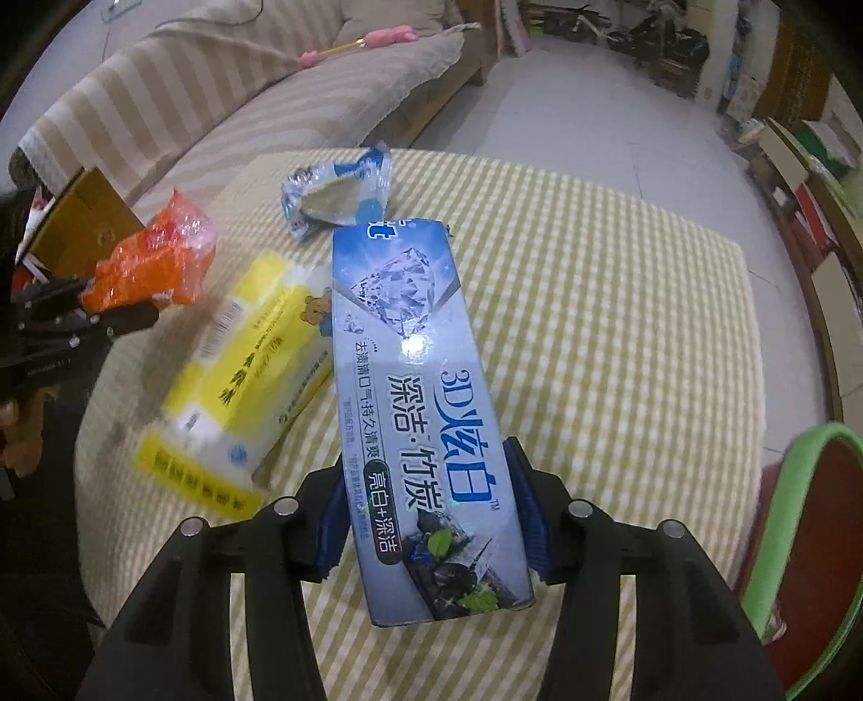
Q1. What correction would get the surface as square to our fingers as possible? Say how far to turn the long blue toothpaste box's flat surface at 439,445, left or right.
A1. turn it left by 1 deg

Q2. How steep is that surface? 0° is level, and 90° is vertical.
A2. 8 deg

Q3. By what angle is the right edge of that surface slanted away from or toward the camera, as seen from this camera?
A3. away from the camera by 2 deg

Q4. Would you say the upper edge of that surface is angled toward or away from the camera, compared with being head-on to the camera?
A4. away from the camera

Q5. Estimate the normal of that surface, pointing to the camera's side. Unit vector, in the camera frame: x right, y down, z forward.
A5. (0.02, -0.45, -0.90)

